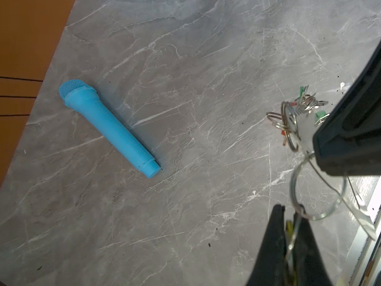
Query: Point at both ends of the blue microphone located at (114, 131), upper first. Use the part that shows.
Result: (65, 81) and (156, 173)
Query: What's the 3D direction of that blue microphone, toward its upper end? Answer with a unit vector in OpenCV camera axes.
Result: [-0.68, -0.70, 0.22]
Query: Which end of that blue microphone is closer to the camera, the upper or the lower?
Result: lower
